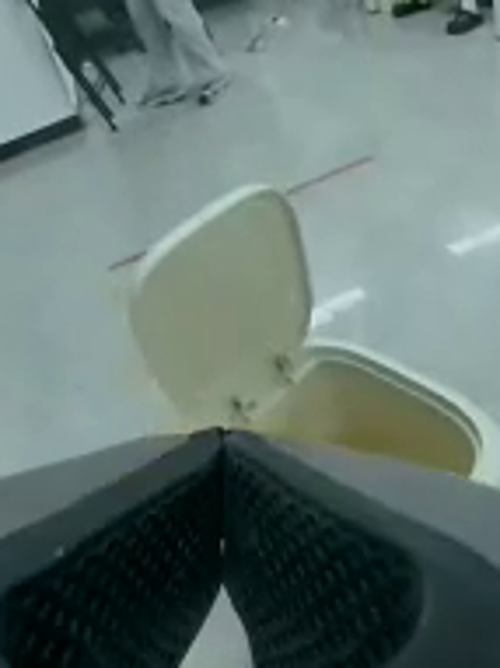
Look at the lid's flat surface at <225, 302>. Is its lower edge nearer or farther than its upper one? Farther
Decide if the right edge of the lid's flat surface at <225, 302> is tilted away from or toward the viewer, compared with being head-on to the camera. Away
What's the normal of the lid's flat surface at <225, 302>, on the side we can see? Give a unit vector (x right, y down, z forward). [0.64, 0.49, -0.59]
